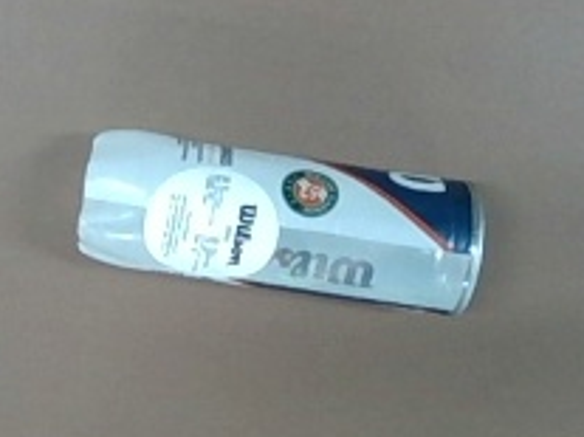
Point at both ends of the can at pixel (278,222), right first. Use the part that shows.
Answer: (481,257) and (82,189)
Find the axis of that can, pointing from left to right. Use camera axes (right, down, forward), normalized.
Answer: (0.98, 0.16, 0.15)
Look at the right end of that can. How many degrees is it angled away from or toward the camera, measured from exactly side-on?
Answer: 8° away from the camera
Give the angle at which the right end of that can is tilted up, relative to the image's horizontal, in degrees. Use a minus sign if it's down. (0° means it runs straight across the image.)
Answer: -10
